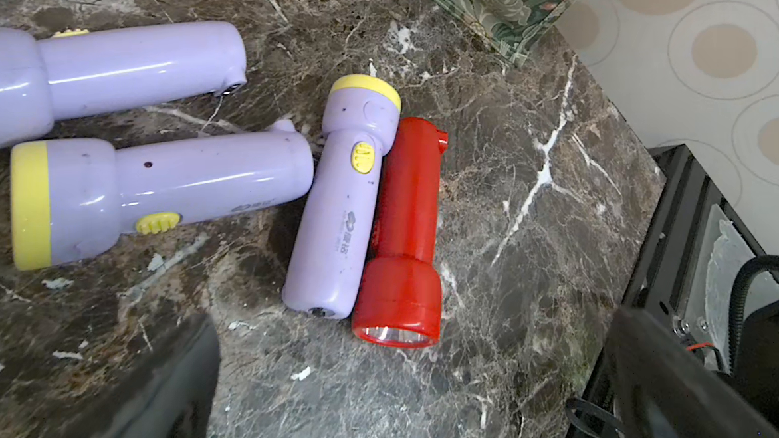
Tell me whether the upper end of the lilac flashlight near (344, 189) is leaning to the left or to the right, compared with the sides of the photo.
Right
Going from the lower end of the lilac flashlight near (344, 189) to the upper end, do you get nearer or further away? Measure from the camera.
Further away
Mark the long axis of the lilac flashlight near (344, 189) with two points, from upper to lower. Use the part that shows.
(367, 75) and (318, 316)
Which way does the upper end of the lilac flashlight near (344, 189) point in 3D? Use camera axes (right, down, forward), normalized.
[0.14, -0.94, 0.30]
